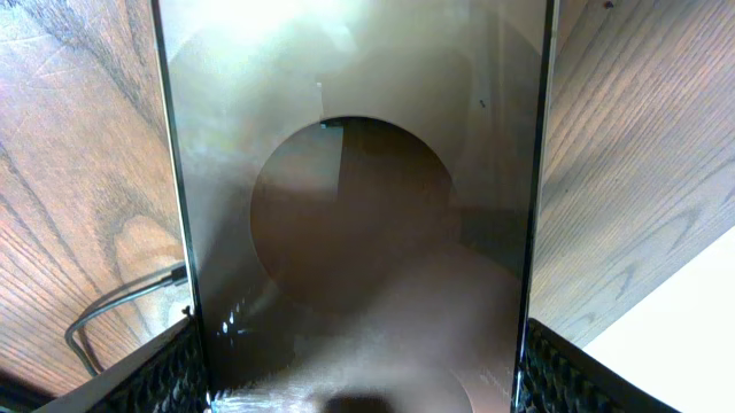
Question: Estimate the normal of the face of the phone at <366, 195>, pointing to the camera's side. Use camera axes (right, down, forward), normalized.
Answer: x=0.00, y=0.23, z=-0.97

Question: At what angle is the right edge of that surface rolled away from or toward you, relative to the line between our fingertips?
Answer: away from me by 1 degree

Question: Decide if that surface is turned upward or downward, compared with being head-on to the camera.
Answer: downward

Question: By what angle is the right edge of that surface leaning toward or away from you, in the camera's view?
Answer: 0 degrees

